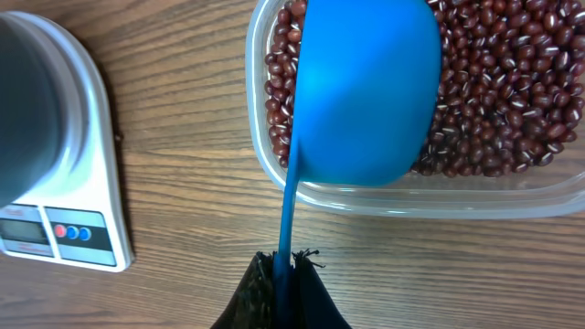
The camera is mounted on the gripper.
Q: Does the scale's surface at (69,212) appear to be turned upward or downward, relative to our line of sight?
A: Down
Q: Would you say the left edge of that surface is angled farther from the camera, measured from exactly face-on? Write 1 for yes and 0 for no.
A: 1
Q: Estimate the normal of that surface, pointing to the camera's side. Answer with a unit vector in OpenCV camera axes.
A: [-0.24, 0.28, -0.93]
